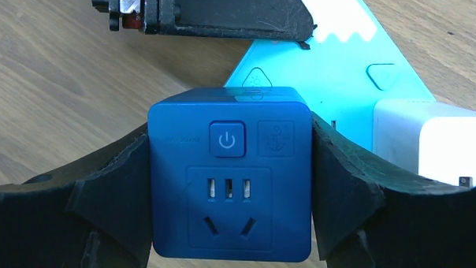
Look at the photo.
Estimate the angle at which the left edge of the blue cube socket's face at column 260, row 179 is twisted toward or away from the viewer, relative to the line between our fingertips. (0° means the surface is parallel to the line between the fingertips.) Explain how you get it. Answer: Normal (right, down, forward): x=-0.08, y=0.13, z=-0.99
Line between the fingertips: x=1.00, y=-0.01, z=-0.04
Result: 3° away
